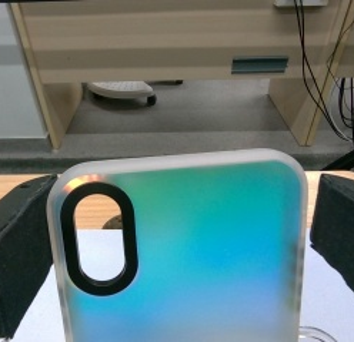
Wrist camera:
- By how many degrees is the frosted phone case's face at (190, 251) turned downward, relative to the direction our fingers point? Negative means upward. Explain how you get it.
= Normal (right, down, forward): [0.10, 0.22, -0.97]
Fingers: [-0.06, -0.31, 0.95]
Result: -5
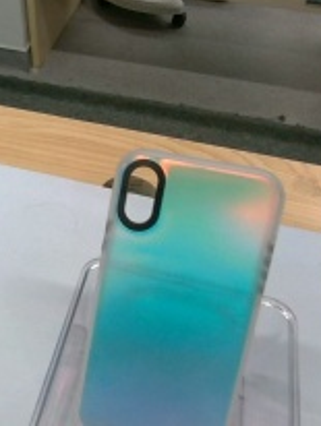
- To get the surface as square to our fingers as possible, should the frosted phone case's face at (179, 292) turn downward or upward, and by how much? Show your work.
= Normal (right, down, forward): [-0.01, 0.21, -0.98]
Fingers: [-0.15, -0.38, 0.91]
Result: Turn it downward by 10°.
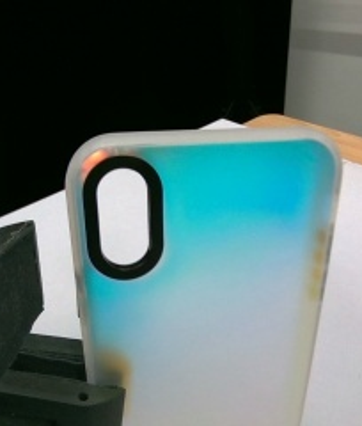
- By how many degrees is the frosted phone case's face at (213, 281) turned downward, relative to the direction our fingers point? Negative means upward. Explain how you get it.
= Normal (right, down, forward): [0.13, 0.32, -0.94]
Fingers: [-0.02, -0.31, 0.95]
Result: 1
